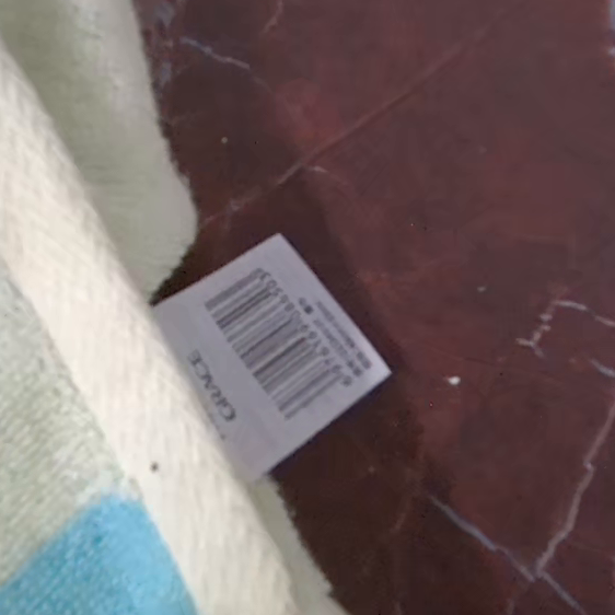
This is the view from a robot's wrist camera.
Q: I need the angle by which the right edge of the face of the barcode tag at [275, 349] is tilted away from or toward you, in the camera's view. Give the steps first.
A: Normal (right, down, forward): (0.07, -0.18, -0.98)
Result: 2 degrees away from me
